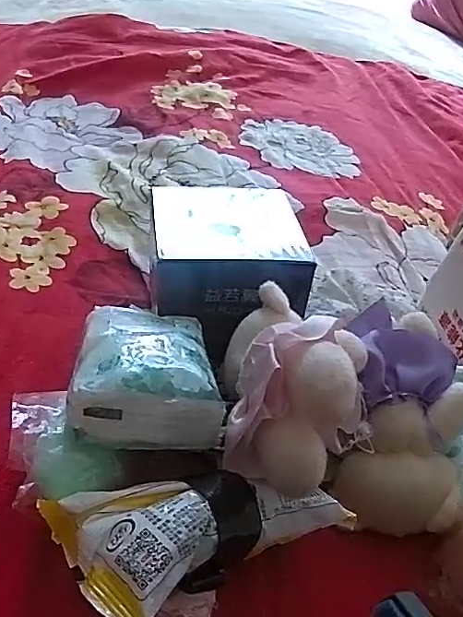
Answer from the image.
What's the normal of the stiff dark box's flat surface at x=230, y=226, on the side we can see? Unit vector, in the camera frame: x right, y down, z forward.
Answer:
(0.10, -0.75, -0.65)
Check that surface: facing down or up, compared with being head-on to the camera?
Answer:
up
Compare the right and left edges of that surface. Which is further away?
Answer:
right
